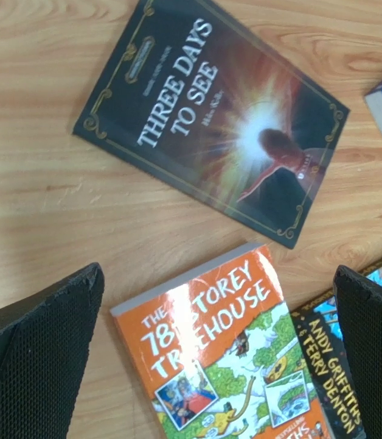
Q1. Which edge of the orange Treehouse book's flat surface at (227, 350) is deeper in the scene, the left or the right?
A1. right

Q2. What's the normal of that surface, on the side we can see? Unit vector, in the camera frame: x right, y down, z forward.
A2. [0.36, 0.01, -0.93]

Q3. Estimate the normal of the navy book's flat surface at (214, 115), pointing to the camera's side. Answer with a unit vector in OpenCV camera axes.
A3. [0.38, 0.03, -0.93]

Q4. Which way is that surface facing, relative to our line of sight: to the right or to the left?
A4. right

